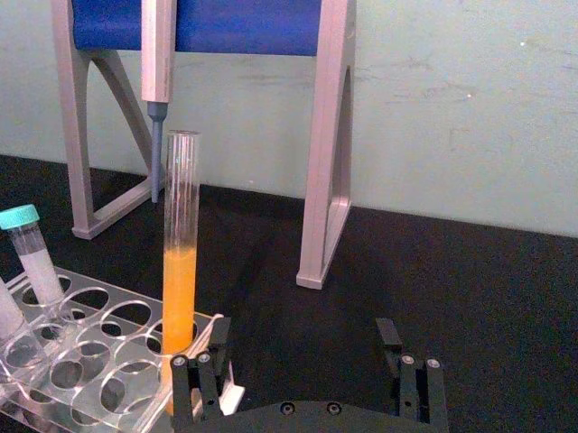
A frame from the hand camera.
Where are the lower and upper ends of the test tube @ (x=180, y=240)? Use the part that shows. (x=177, y=353) and (x=184, y=131)
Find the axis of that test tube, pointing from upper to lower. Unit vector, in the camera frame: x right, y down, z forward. x=-0.11, y=0.96, z=0.25
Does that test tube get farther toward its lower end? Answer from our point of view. yes
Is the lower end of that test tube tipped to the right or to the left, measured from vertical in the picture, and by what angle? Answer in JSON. {"direction": "left", "degrees": 2}
